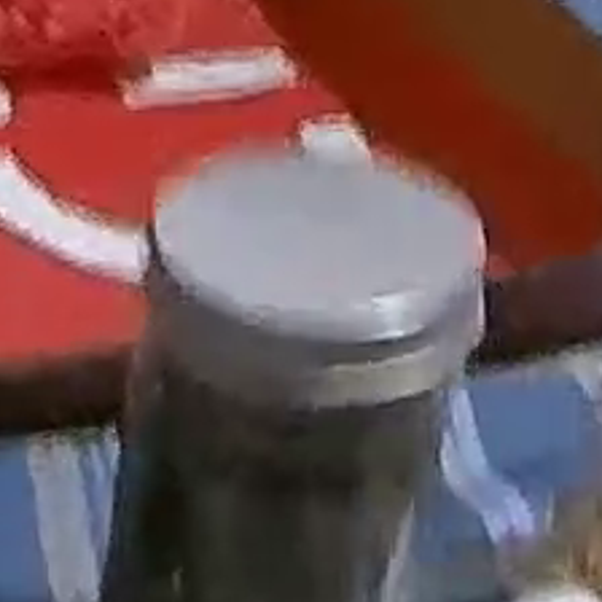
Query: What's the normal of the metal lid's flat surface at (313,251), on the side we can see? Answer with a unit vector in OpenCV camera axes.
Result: x=0.10, y=-0.82, z=-0.57
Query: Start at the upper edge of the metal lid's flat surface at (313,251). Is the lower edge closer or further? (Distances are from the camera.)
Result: closer
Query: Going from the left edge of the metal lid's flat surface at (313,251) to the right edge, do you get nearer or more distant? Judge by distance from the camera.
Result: more distant
